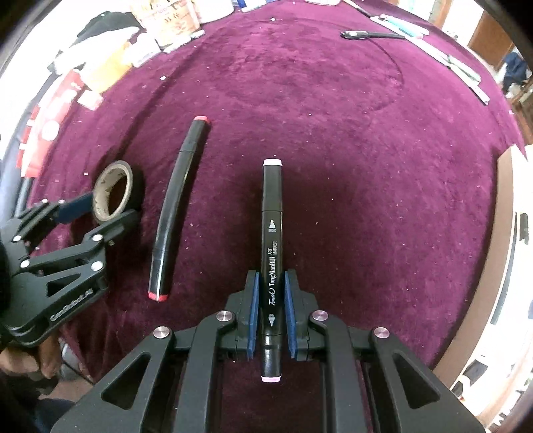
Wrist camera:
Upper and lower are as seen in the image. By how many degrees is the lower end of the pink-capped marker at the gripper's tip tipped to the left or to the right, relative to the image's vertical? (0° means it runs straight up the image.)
1 deg left
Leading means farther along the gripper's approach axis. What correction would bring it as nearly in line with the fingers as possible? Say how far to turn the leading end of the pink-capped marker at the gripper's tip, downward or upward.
turn it 63 deg down
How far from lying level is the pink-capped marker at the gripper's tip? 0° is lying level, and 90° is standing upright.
1 deg
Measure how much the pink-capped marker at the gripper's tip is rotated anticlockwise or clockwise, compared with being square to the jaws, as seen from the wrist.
1 deg clockwise
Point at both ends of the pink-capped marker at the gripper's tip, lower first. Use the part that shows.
(269, 383) and (272, 159)
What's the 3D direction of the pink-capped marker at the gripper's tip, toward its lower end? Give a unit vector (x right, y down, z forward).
[-0.01, 0.97, -0.25]
